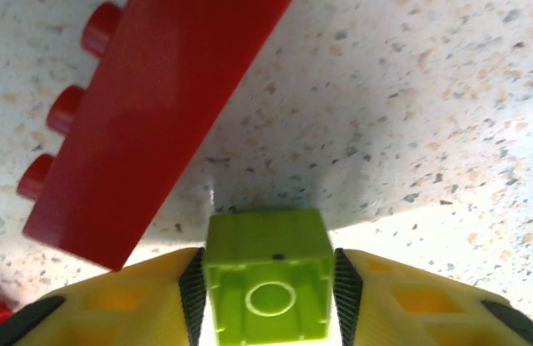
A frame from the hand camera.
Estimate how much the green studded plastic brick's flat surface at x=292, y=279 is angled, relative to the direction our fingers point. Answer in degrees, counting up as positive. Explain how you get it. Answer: Normal (right, down, forward): x=0.06, y=0.44, z=-0.90
Fingers: x=0.02, y=-0.53, z=0.85
Result: 6
